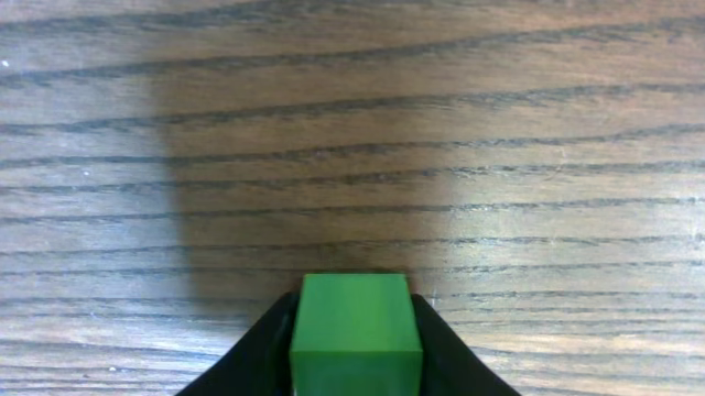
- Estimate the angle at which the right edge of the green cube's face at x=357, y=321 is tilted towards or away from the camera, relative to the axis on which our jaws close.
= 0°
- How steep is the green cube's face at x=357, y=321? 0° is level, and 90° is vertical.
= 81°
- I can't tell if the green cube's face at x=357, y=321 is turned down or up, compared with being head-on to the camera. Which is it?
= up
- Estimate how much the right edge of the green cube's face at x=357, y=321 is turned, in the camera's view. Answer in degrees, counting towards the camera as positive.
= -2
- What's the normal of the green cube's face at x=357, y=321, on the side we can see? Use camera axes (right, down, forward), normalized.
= x=0.01, y=-0.88, z=-0.48
